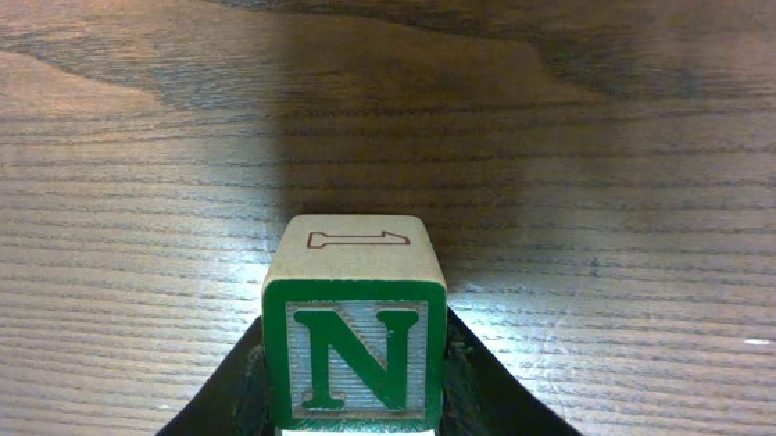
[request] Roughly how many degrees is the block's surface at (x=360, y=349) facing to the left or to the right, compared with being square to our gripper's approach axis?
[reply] 1 degree to the left.
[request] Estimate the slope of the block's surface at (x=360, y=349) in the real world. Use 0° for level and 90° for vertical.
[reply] 9 degrees.
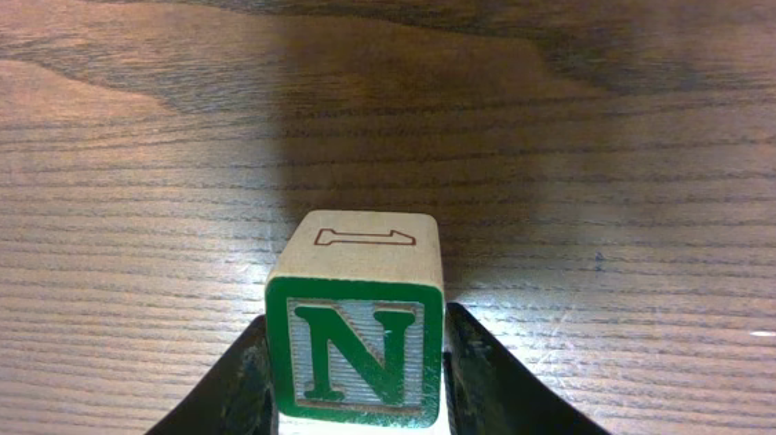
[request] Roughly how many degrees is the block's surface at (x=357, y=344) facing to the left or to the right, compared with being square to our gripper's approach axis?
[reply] 7 degrees to the left.
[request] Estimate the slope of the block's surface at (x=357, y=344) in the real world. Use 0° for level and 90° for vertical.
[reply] 2 degrees.
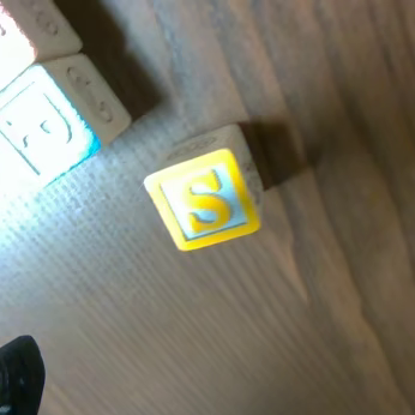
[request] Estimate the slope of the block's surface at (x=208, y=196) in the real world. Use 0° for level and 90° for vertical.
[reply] 0 degrees.
